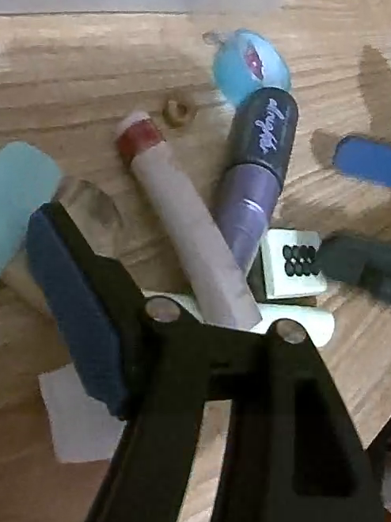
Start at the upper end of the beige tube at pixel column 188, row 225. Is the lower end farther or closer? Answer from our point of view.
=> Closer.
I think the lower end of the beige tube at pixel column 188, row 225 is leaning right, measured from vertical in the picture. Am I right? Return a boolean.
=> True
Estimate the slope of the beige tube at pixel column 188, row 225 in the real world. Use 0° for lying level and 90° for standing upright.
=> 13 deg.
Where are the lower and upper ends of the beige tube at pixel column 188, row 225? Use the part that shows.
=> column 241, row 336 and column 126, row 117
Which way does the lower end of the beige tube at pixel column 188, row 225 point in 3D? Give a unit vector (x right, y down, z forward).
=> [0.48, 0.85, -0.22]
